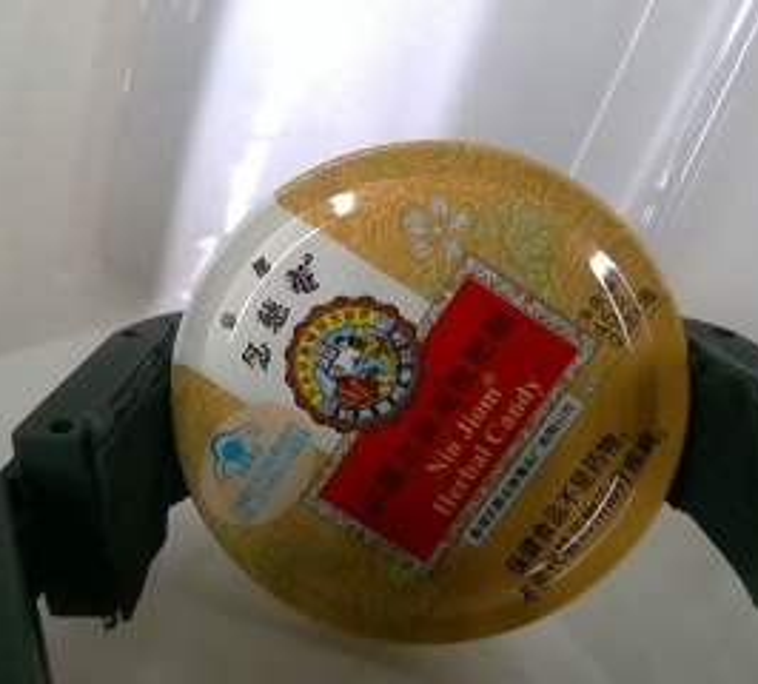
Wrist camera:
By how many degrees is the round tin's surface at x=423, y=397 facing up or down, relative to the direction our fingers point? 8° up
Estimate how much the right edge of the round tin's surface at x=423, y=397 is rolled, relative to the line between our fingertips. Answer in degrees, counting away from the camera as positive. -2
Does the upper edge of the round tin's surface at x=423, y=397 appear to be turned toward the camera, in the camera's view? yes
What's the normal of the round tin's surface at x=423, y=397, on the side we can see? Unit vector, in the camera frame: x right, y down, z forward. [0.00, 0.16, -0.99]
